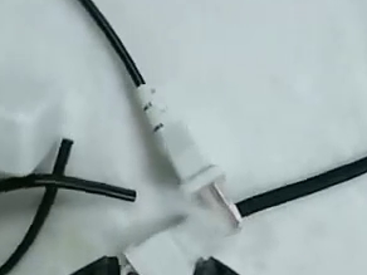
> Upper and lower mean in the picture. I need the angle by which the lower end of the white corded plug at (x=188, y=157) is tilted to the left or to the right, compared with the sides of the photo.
To the right by 37 degrees
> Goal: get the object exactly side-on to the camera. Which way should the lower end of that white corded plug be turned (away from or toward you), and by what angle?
Turn it away from me by 1 degree
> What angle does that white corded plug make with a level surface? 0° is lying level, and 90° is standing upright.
1 degree
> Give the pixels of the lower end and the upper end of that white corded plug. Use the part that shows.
(x=240, y=226) and (x=136, y=89)
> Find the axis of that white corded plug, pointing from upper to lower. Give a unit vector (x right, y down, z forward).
[0.60, 0.80, -0.04]
